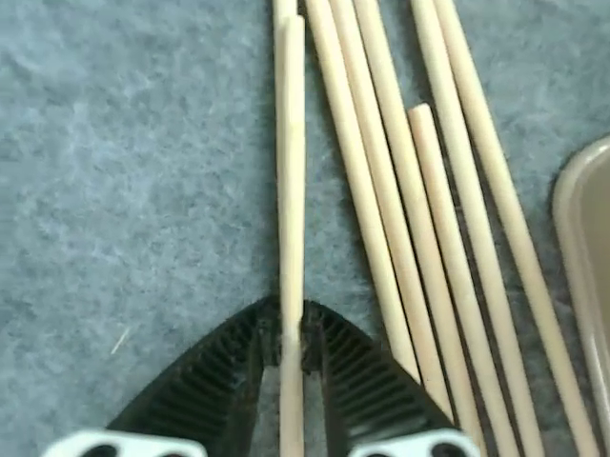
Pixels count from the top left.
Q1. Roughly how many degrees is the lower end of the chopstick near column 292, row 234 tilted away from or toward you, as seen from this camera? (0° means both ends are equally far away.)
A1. away by 7°

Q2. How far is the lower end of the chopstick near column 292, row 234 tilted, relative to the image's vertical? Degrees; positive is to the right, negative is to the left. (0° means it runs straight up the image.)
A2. -1

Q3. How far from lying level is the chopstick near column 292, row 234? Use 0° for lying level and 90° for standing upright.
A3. 3°

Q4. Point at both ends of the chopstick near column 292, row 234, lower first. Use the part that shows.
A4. column 288, row 456 and column 295, row 15

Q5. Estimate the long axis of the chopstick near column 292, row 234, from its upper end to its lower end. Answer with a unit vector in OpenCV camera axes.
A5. [-0.02, 1.00, 0.09]

